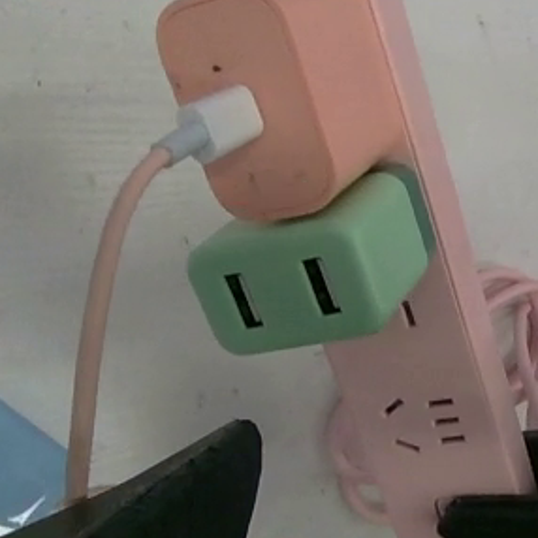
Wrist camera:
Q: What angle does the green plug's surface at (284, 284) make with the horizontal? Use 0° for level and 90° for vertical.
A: 58°
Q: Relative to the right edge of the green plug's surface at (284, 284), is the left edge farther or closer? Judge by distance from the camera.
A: farther
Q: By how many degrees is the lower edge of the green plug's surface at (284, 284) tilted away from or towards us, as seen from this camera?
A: away by 25°
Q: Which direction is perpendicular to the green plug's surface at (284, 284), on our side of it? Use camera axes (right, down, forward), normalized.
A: [-0.41, 0.37, -0.83]
